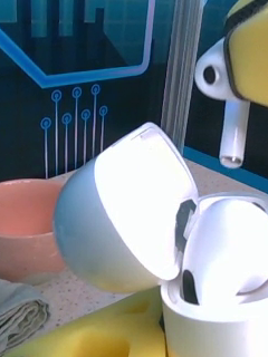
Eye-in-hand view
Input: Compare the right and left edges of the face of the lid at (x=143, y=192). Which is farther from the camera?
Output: Right.
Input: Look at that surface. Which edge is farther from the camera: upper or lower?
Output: Upper.
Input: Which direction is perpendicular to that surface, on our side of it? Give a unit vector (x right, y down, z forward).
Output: [0.58, -0.44, -0.69]
